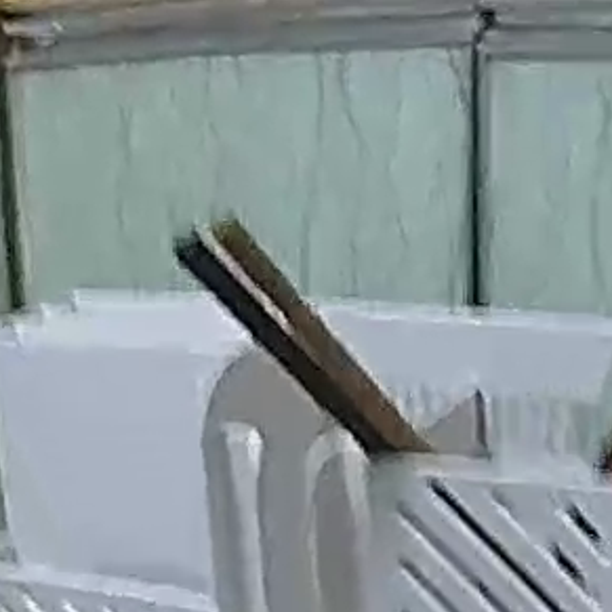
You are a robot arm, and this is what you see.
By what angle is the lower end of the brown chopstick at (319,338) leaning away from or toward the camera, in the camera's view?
away by 24°
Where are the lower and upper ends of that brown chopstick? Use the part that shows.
(420,455) and (219,221)
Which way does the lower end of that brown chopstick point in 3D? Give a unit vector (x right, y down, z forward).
x=0.60, y=0.70, z=0.38
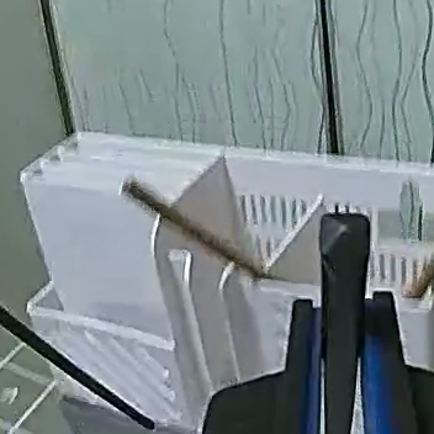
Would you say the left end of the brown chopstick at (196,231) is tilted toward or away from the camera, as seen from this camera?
toward
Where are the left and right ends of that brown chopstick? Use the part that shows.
(124,183) and (269,278)
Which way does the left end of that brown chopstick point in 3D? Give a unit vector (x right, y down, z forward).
x=-0.74, y=-0.49, z=-0.46
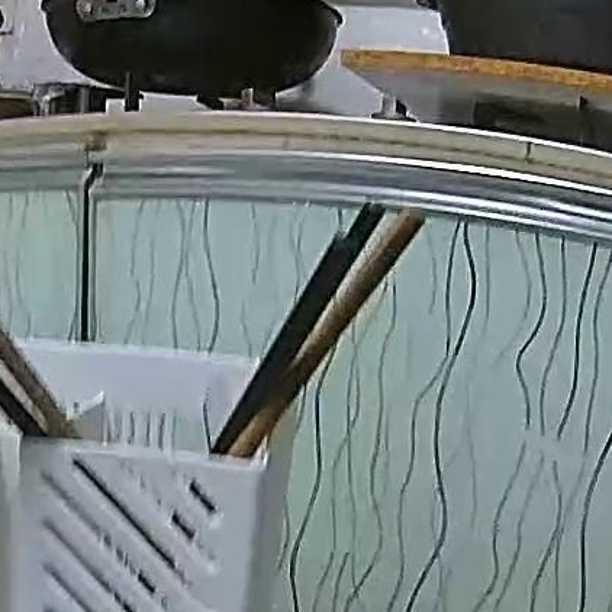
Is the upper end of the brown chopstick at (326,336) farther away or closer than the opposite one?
closer
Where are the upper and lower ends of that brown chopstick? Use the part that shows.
(415,209) and (236,466)
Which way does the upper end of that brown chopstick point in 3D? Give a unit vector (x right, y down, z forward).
x=0.53, y=-0.80, z=-0.29
